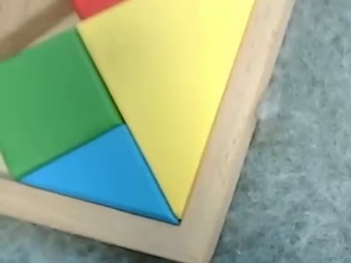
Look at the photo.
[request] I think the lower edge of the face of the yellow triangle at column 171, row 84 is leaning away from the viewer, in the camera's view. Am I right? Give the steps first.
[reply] Normal (right, down, forward): [-0.27, -0.37, -0.89]
Result: Nope
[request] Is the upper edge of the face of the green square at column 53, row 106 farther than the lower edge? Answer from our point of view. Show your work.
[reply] Normal (right, down, forward): [-0.30, -0.37, -0.88]
Result: Yep
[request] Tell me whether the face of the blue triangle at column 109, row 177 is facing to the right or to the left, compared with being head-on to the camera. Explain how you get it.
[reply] Normal (right, down, forward): [-0.30, -0.38, -0.87]
Result: To the left
